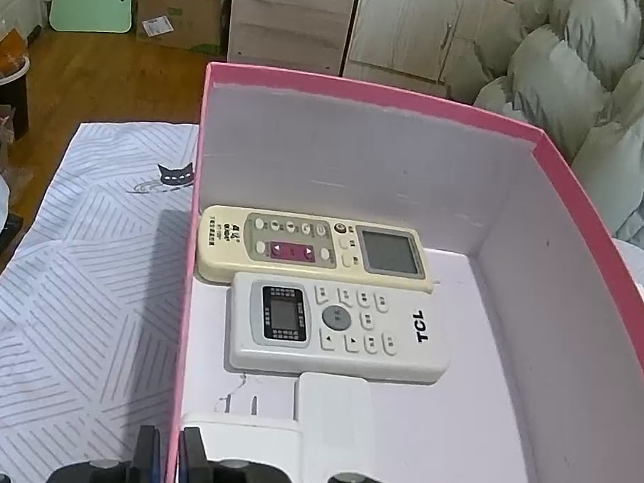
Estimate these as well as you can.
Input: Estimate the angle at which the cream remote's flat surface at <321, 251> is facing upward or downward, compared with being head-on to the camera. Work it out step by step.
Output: Normal (right, down, forward): (0.27, -0.69, -0.67)
Result: up by 44 degrees
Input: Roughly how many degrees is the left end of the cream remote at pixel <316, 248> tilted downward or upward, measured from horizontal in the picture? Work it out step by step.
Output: Ends: left <197, 236>; right <435, 263>
Result: up by 6 degrees
